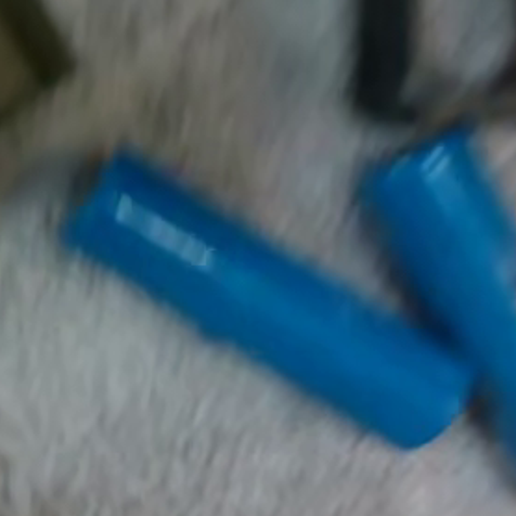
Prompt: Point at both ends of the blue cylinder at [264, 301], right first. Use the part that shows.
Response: [456, 419] and [84, 191]

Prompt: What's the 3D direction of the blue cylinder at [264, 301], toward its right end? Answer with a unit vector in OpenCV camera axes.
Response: (0.81, 0.52, 0.26)

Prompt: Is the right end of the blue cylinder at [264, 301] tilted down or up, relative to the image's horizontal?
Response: down

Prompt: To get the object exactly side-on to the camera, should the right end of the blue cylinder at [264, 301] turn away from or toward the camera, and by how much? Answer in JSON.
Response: {"turn": "toward", "degrees": 17}

